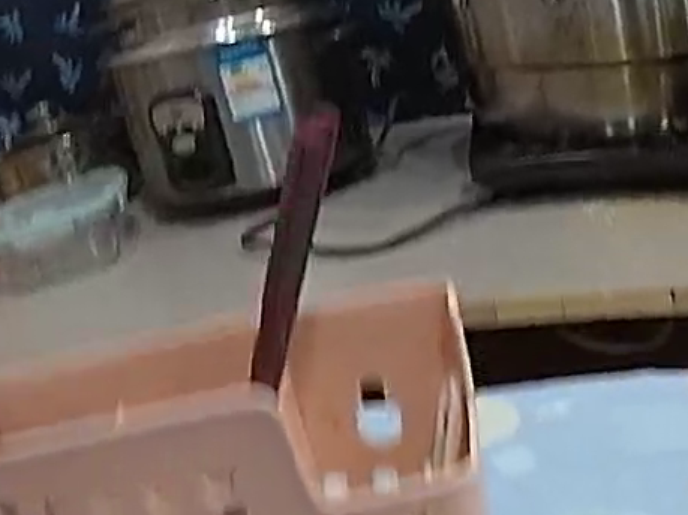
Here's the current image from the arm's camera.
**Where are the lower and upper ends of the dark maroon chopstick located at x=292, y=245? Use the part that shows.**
x=262, y=387 and x=321, y=104

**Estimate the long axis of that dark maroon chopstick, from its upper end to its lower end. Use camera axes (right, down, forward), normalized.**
x=-0.22, y=0.92, z=0.32

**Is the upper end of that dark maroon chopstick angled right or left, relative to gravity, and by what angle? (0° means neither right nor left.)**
26° right.

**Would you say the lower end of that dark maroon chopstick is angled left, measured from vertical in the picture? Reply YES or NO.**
YES

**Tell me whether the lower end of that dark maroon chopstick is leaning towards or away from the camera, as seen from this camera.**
Away from the camera.

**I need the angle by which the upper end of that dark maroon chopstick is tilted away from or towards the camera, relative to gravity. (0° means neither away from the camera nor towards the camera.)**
6° towards the camera.

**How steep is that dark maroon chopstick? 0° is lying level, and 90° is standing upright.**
64°.

